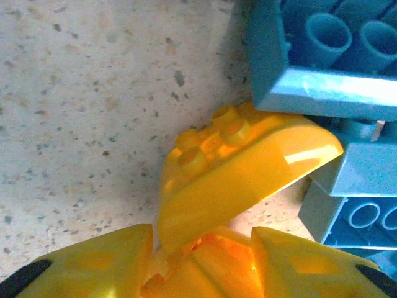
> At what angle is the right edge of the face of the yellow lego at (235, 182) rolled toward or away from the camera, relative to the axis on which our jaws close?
2° away from the camera
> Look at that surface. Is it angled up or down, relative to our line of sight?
down
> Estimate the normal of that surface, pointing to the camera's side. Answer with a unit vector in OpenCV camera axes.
x=0.02, y=0.28, z=-0.96
